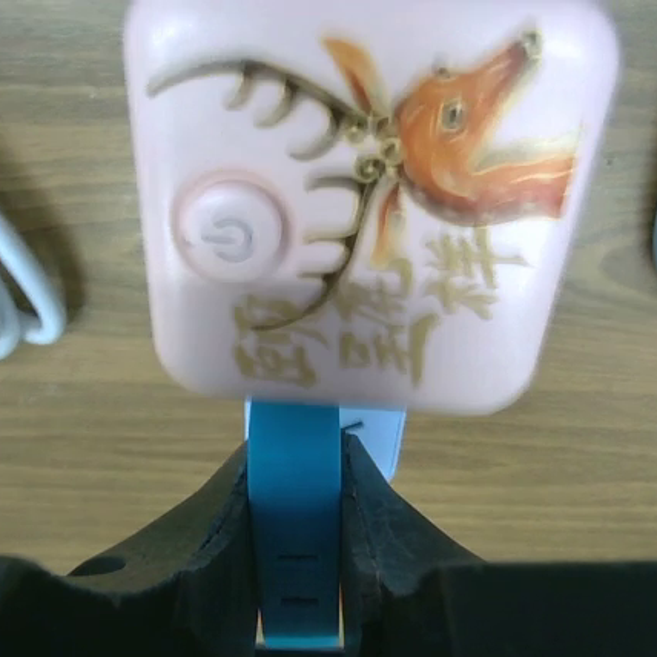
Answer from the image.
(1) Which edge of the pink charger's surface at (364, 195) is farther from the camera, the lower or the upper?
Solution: lower
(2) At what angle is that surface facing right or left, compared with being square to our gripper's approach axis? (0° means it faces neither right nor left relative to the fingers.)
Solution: 3° left
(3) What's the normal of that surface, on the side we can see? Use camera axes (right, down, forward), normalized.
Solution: [-0.04, 0.49, -0.87]
